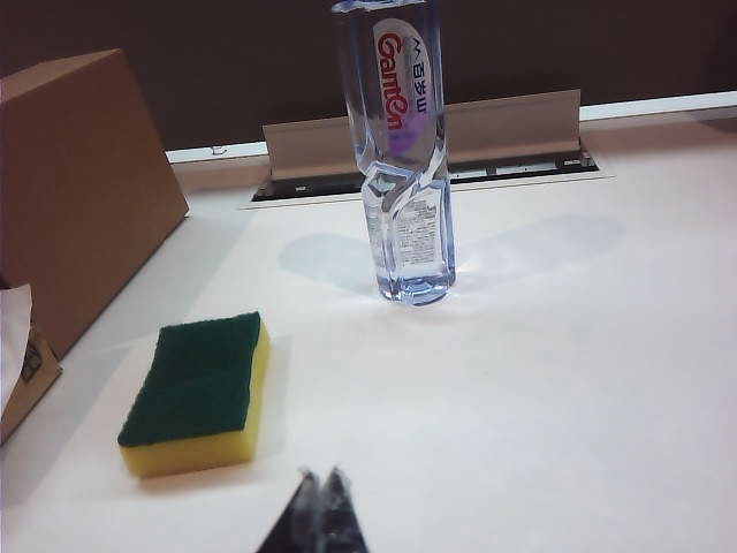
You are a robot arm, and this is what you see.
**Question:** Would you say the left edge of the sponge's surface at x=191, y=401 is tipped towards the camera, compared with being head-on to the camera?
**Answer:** no

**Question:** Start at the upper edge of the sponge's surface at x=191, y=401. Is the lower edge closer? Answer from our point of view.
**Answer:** yes

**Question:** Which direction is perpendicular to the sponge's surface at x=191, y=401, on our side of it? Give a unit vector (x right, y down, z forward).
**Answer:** (-0.12, -0.82, -0.56)

